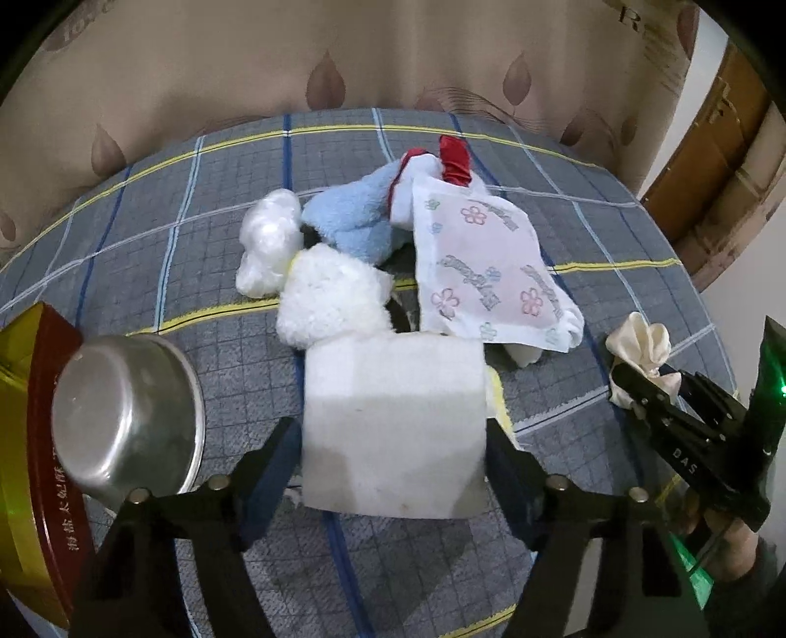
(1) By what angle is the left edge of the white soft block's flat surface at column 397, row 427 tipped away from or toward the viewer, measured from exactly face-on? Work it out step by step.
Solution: Normal (right, down, forward): (-0.09, -0.33, -0.94)
Result: 4 degrees away
